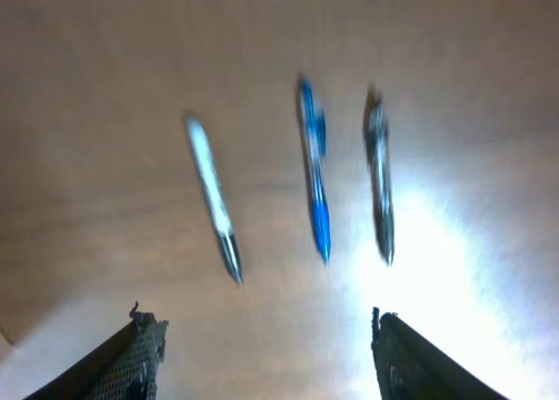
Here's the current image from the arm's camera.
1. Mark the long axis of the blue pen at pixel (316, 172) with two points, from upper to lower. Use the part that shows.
(309, 78) and (323, 263)
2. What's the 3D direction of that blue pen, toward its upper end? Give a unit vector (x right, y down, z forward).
x=-0.11, y=-0.92, z=-0.37
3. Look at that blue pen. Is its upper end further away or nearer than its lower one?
Nearer
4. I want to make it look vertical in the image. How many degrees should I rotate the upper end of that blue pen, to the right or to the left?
Turn it 4° right
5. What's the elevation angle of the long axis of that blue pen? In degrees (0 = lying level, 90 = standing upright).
1°
